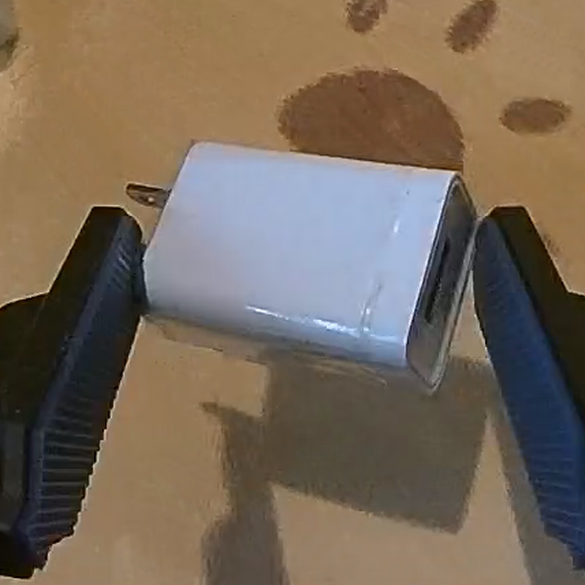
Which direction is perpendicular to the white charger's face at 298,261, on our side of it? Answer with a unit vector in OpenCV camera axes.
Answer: [-0.24, -0.12, -0.96]
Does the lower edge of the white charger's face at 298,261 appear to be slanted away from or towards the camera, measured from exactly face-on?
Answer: Towards
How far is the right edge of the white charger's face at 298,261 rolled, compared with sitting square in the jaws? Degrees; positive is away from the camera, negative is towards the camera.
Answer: -12
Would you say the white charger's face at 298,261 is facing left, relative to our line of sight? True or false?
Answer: True
